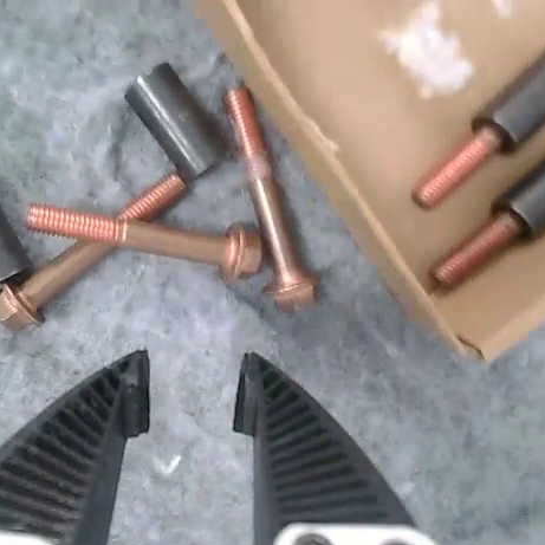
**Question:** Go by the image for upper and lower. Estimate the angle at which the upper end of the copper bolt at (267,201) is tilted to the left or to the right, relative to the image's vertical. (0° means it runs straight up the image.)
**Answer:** 16° left

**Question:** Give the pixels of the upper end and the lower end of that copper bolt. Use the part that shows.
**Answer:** (235,88) and (298,309)

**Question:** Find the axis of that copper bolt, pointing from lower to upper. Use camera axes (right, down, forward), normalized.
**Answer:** [-0.28, -0.96, -0.05]

